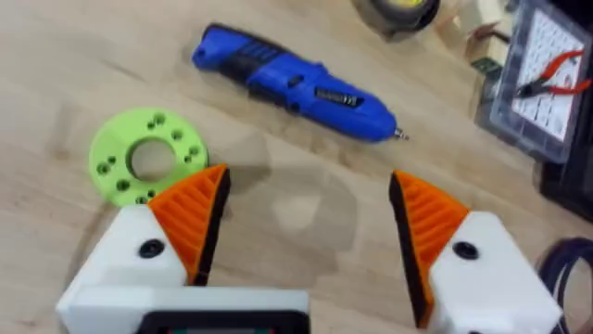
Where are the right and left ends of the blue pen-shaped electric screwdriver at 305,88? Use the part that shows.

405,138 and 200,35

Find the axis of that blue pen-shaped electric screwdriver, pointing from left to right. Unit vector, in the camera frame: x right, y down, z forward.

x=0.89, y=0.40, z=0.21

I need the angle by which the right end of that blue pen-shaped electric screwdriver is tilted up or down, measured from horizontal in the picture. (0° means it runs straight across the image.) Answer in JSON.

{"direction": "down", "degrees": 27}

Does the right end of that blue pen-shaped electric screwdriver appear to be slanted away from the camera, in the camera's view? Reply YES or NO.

YES

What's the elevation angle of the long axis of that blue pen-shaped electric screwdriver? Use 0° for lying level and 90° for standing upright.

4°.

